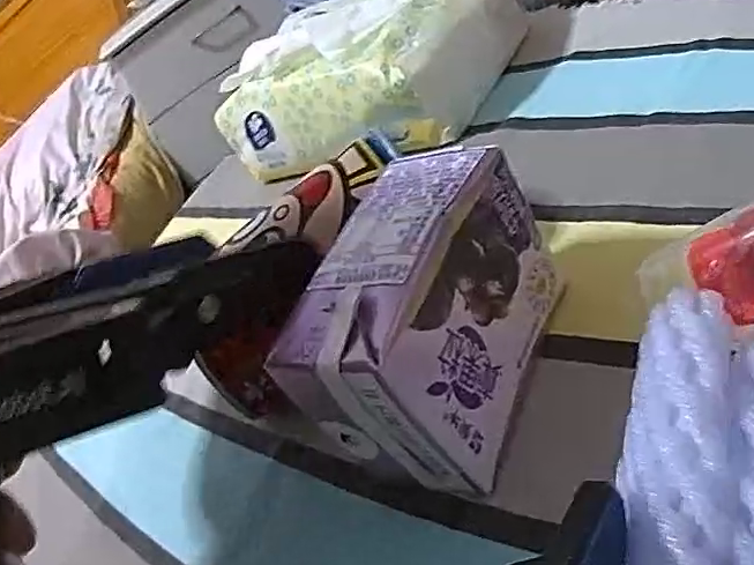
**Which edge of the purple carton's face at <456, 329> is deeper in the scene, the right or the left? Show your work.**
Normal (right, down, forward): [0.71, -0.11, -0.69]
Result: right

